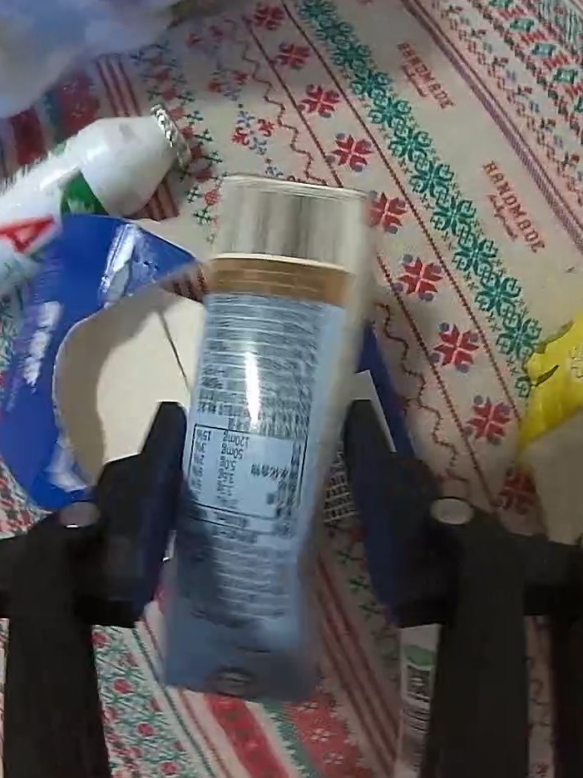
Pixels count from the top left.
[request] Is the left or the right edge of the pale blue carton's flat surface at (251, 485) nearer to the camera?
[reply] right
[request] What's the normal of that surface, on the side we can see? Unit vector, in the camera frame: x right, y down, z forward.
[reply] [-0.08, -0.12, -0.99]
